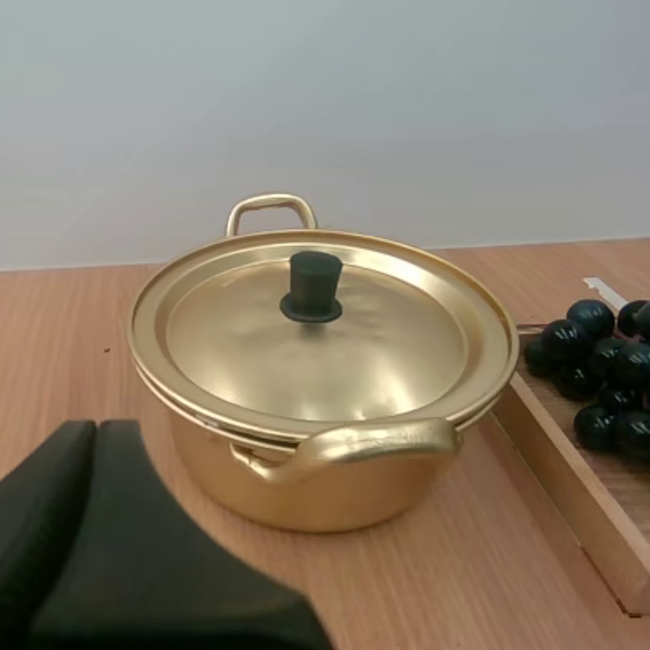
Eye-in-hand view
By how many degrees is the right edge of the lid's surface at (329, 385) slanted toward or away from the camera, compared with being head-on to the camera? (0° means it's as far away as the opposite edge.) 7° away.
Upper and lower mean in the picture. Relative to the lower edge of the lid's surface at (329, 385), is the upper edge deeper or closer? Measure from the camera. Deeper.
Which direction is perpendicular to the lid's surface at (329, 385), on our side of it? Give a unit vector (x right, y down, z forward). x=0.07, y=-0.83, z=-0.55
